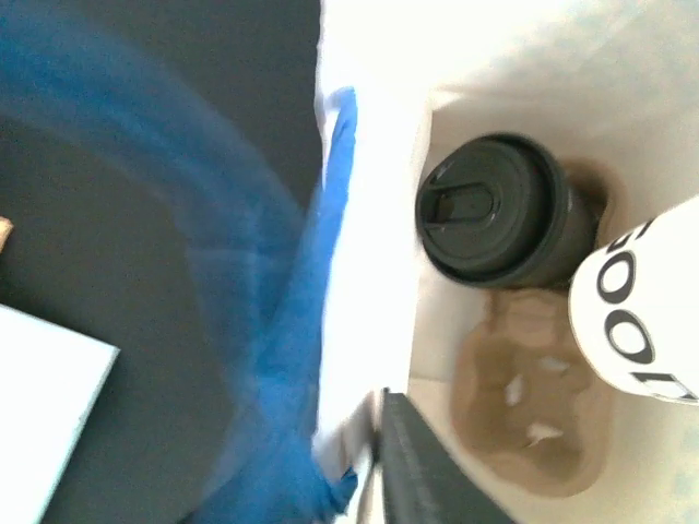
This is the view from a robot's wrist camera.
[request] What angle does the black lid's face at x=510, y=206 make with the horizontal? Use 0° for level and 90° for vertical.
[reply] 41°.
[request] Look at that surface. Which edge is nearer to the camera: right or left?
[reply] Right.
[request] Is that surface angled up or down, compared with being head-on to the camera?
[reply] Up.
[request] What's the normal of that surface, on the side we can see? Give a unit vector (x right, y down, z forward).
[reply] x=-0.68, y=-0.14, z=-0.72
